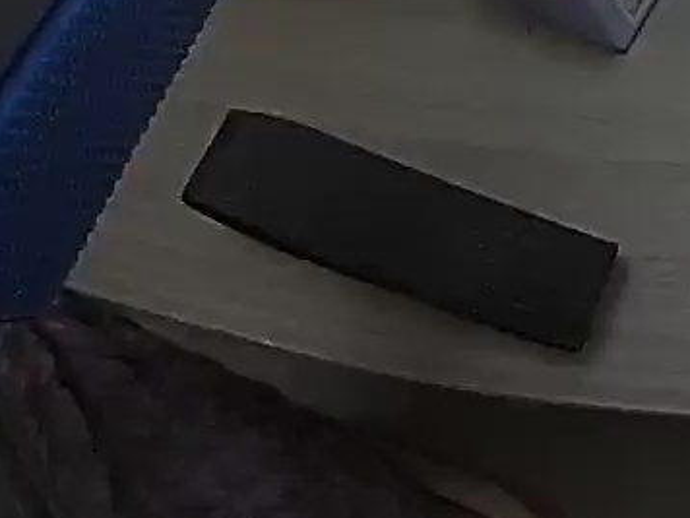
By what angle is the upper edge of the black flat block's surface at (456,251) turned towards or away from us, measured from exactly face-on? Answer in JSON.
{"direction": "towards", "degrees": 7}
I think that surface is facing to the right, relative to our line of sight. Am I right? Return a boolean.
false
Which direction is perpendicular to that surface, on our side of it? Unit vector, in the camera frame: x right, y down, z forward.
x=-0.26, y=0.12, z=-0.96
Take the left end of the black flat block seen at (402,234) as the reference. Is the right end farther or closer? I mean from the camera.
closer
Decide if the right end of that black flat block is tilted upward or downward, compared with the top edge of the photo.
down
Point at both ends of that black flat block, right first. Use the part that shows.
(609,308) and (202,145)
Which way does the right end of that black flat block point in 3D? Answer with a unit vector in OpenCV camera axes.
x=0.90, y=0.38, z=-0.23
